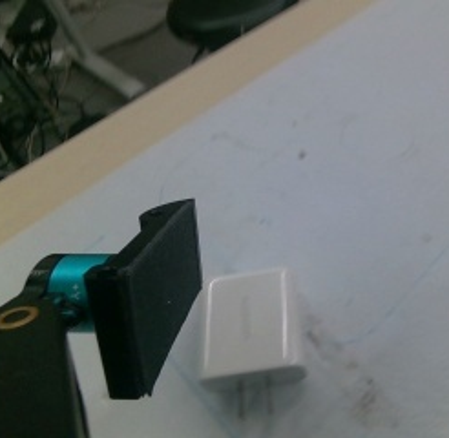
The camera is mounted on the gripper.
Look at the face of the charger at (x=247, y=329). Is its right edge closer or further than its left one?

closer

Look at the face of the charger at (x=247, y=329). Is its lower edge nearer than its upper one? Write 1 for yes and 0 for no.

1

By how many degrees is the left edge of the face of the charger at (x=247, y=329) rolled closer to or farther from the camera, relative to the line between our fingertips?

7 deg farther

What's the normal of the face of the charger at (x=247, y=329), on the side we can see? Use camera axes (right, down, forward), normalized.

[-0.27, -0.65, -0.71]

